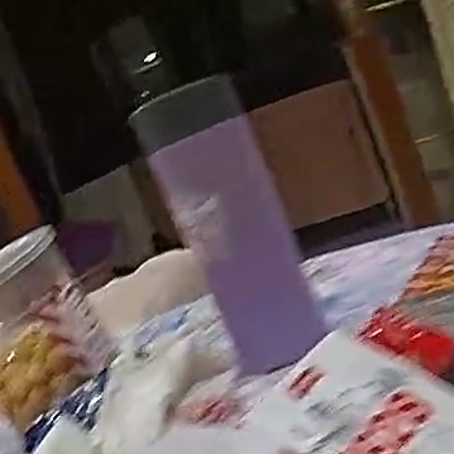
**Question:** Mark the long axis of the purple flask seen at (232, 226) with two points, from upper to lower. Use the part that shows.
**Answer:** (173, 90) and (292, 364)

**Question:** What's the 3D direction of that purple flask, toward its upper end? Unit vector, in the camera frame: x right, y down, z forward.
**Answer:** [-0.39, -0.91, -0.09]

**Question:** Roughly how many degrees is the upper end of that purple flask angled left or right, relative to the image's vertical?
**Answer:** Left by 23 deg.

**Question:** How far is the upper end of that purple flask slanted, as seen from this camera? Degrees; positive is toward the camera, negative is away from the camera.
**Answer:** 6

